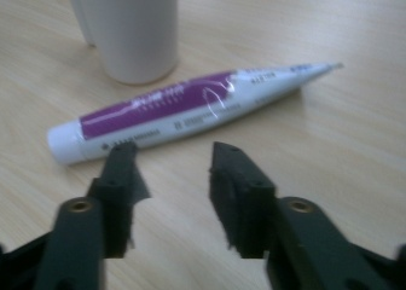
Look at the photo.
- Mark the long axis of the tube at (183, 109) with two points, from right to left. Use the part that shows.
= (340, 63) and (49, 148)
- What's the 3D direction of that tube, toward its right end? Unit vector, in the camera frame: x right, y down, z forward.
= (0.93, -0.29, 0.24)
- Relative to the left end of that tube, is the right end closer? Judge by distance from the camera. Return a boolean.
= False
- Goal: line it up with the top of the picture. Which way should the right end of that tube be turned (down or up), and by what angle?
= Turn it 16 degrees down
